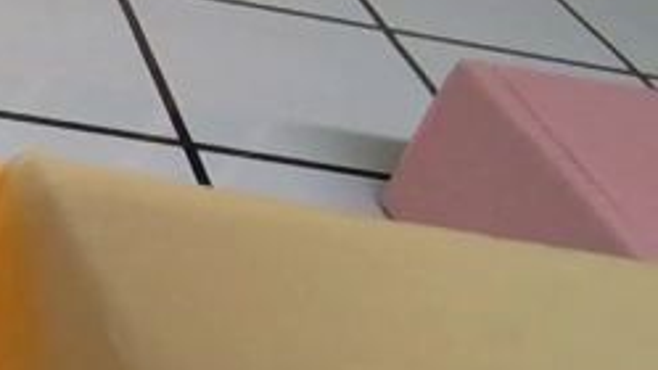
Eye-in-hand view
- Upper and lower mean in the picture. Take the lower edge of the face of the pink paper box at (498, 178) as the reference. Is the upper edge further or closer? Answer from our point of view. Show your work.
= Normal (right, down, forward): x=-0.84, y=-0.14, z=-0.52
Result: Further.
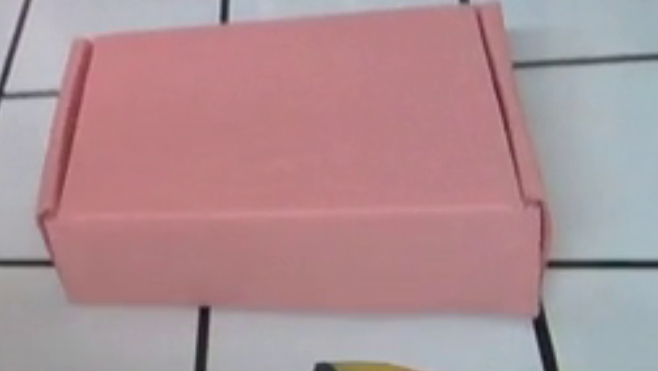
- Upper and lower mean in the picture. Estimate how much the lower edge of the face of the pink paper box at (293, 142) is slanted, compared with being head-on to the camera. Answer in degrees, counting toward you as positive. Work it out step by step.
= Normal (right, down, forward): x=-0.06, y=-0.70, z=-0.72
Result: 46
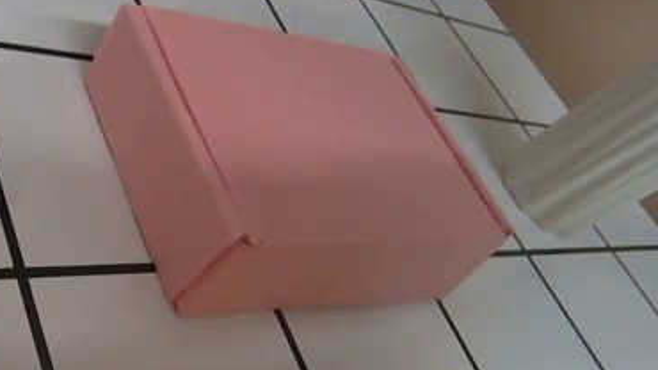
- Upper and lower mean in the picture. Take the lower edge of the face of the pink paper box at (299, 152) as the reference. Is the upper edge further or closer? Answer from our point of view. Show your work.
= Normal (right, down, forward): x=0.64, y=-0.57, z=-0.52
Result: Further.
